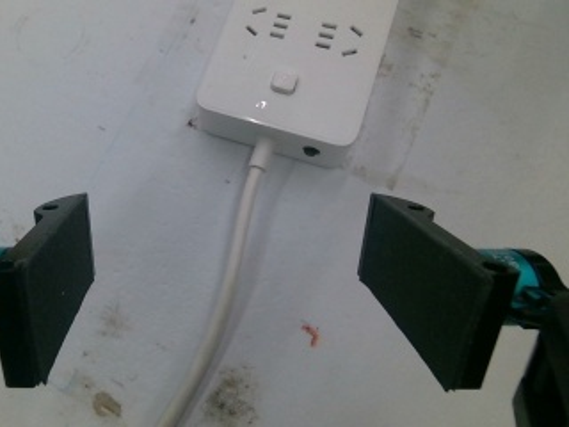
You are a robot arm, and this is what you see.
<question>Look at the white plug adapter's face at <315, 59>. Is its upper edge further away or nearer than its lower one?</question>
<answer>further away</answer>
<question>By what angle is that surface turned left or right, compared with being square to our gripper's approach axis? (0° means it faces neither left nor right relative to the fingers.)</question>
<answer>9 deg left</answer>
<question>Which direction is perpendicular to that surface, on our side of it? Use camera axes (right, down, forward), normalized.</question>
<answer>[0.10, -0.30, -0.95]</answer>
